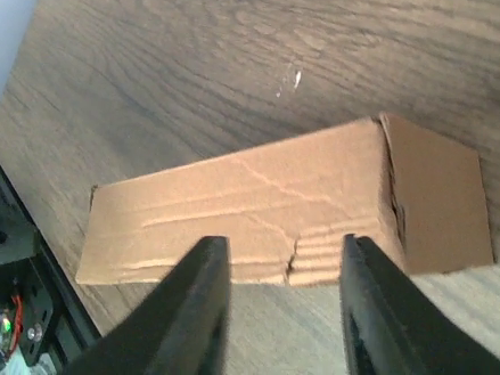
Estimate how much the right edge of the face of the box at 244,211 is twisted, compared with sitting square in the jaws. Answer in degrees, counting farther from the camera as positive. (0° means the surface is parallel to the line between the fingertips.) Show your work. Normal (right, down, forward): x=-0.68, y=-0.24, z=-0.69
Line between the fingertips: x=1.00, y=0.01, z=-0.07
Result: -39
